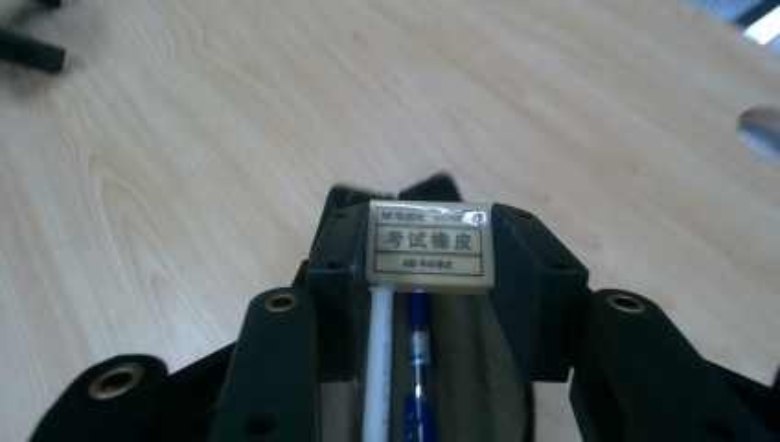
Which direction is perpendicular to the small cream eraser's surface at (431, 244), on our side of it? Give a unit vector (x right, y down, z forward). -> [0.02, -0.38, -0.92]
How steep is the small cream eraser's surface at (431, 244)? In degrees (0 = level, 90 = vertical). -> 6°
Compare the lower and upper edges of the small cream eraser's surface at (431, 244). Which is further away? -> the upper edge
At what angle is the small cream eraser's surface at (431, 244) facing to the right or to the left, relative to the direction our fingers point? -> 1° to the right
